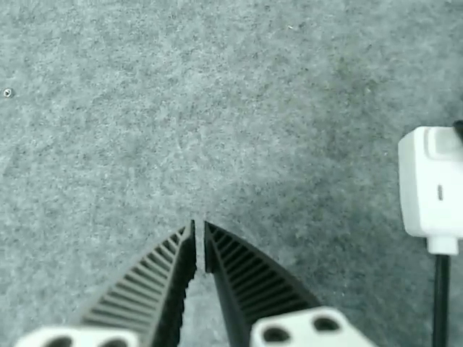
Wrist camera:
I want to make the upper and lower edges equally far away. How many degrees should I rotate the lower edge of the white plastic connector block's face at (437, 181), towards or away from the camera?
turn it 4° away from the camera

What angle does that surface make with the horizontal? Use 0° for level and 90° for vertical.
12°

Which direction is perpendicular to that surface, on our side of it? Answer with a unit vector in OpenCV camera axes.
[-0.23, -0.08, -0.97]

